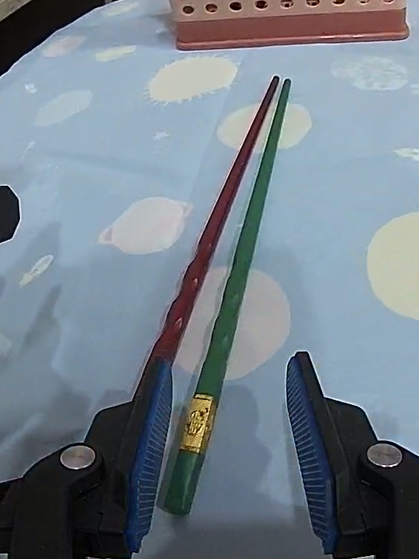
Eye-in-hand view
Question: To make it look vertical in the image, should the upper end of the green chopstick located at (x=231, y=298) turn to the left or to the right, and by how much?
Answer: Turn it 15 deg to the left.

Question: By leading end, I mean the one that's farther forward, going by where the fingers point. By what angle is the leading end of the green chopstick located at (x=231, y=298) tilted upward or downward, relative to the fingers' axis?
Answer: 36 deg upward.

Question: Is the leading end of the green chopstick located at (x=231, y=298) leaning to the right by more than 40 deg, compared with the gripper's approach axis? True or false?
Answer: False.

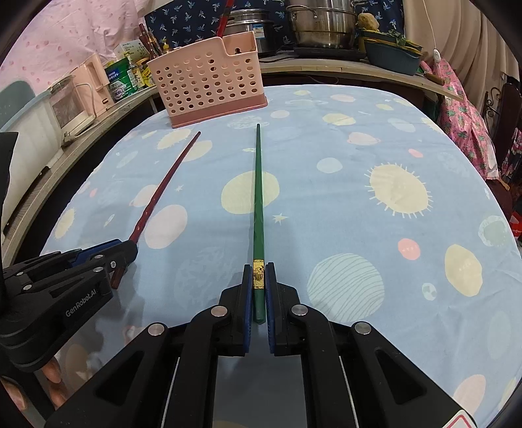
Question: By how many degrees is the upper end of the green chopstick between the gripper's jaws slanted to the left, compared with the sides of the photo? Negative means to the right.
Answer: 0

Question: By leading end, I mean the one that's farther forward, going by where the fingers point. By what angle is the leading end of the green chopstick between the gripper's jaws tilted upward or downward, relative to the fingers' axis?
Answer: 34 deg upward.

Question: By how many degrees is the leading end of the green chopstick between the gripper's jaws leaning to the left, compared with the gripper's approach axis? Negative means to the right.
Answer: 1

